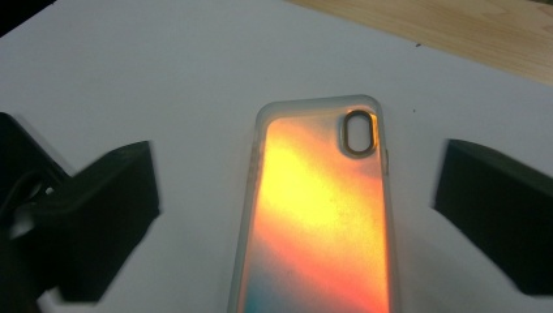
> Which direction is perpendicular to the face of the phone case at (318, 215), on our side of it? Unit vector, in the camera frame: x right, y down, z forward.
(-0.21, -0.50, -0.84)
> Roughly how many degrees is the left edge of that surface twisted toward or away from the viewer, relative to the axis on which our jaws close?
Away from the viewer by 13°.
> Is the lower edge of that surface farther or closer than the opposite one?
Closer.
